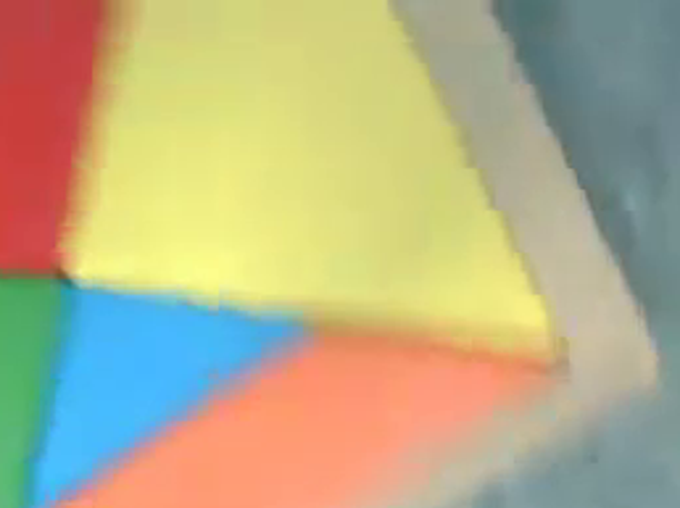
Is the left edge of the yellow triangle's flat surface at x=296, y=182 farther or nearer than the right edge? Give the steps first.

Normal (right, down, forward): x=0.33, y=0.08, z=-0.94
Result: Nearer.

